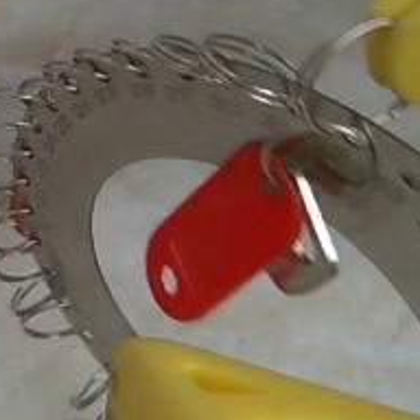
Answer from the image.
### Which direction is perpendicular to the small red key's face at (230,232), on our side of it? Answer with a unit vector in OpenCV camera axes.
[-0.70, 0.20, -0.68]

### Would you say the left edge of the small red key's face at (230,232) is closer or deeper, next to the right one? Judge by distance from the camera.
deeper

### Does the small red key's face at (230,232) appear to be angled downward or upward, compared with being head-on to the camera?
down

